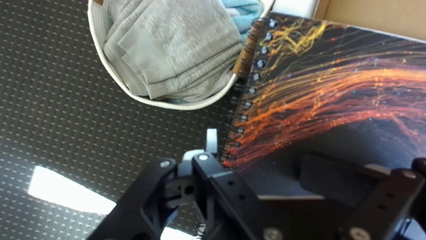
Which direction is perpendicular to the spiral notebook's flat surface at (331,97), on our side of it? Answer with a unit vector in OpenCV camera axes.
(-0.11, 0.01, -0.99)
